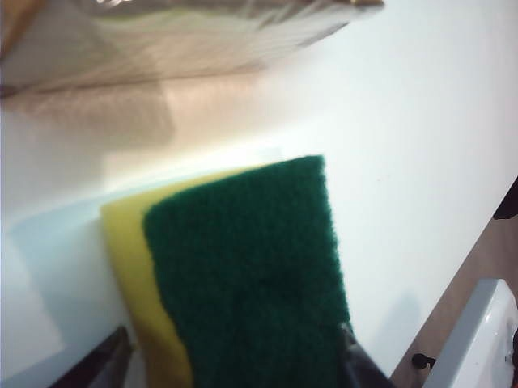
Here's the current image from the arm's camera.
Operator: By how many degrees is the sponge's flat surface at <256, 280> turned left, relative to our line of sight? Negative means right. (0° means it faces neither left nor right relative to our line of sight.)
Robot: -32
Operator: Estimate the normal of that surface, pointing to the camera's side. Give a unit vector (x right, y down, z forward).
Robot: (0.53, -0.01, -0.85)
